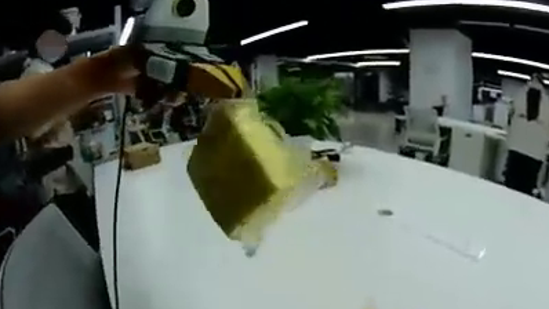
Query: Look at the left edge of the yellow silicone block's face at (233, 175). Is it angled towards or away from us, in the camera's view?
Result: Away
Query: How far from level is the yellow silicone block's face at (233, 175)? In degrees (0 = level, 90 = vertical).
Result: 73 degrees
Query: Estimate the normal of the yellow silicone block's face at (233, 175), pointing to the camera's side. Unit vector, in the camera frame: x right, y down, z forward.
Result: [-0.56, -0.08, -0.83]
